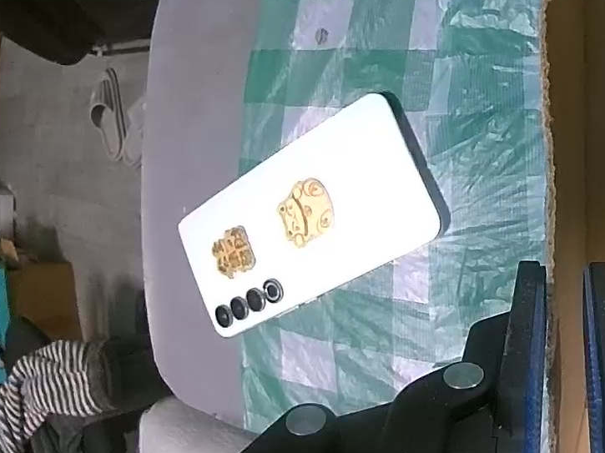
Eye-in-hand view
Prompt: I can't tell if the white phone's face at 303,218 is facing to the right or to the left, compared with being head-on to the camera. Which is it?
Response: Left.

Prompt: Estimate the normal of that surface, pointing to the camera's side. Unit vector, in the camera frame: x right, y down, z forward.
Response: (-0.55, 0.06, -0.83)

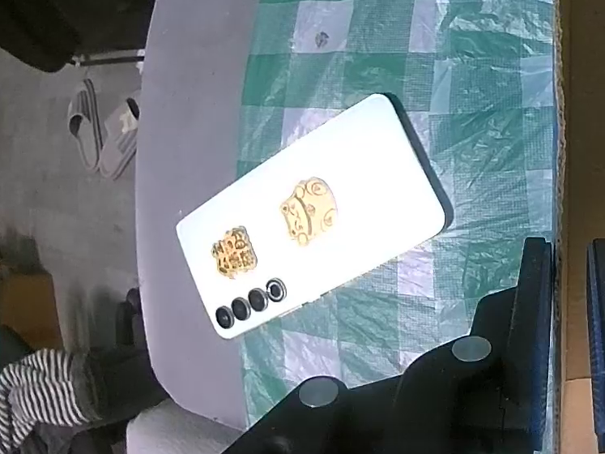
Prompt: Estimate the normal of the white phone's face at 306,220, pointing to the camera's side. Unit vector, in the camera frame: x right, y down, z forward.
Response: (-0.49, 0.05, -0.87)

